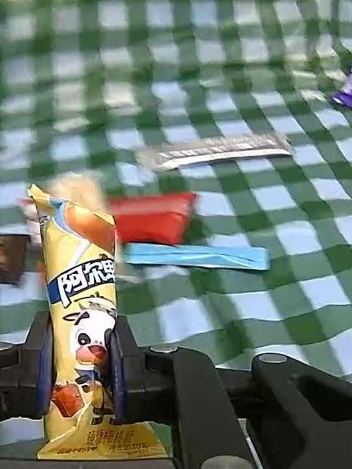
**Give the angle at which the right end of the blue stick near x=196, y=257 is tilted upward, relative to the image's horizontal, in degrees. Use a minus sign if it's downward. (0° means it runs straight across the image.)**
-3

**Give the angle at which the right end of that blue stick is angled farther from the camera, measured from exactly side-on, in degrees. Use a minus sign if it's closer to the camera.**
4

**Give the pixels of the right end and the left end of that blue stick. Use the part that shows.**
x=270, y=260 and x=122, y=253

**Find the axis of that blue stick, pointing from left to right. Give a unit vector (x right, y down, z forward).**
(1.00, 0.05, 0.02)

